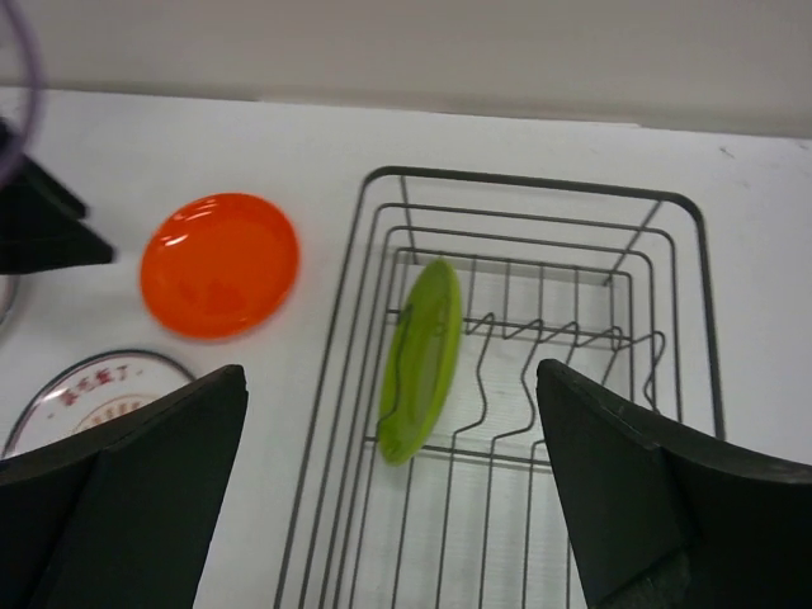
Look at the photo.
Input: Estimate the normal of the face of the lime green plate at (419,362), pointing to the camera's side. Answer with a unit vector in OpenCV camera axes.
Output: [-0.93, -0.24, -0.29]
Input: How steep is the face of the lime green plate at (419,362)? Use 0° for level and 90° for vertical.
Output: 66°.
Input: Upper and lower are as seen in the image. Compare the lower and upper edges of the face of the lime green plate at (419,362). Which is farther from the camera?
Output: The upper edge.
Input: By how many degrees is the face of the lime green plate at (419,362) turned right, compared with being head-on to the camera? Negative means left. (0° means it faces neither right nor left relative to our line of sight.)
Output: -70
